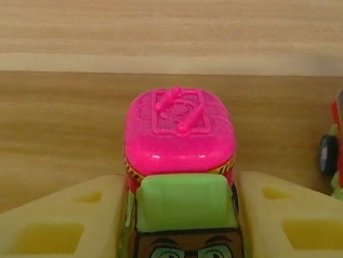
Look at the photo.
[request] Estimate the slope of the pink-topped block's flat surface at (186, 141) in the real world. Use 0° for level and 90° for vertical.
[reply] 13 degrees
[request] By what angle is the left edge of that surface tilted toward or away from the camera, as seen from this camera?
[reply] 2 degrees toward the camera
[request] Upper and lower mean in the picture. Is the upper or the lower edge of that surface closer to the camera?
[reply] the lower edge
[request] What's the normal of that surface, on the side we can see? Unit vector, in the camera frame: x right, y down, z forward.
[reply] x=0.01, y=-0.69, z=-0.72
